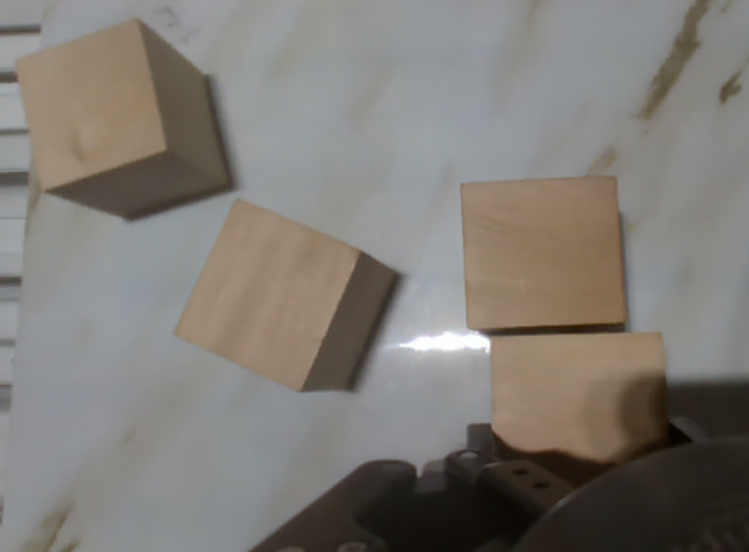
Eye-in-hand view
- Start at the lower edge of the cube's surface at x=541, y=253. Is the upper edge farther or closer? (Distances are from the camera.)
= farther
